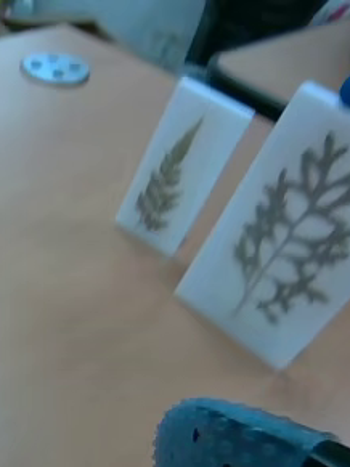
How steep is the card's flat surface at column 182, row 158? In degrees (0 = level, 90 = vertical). 84 degrees
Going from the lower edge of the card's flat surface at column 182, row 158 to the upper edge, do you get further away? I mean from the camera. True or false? False
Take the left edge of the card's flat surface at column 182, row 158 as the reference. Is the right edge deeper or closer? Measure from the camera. Closer
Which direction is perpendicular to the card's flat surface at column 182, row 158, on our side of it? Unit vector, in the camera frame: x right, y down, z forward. (-0.42, 0.25, -0.87)
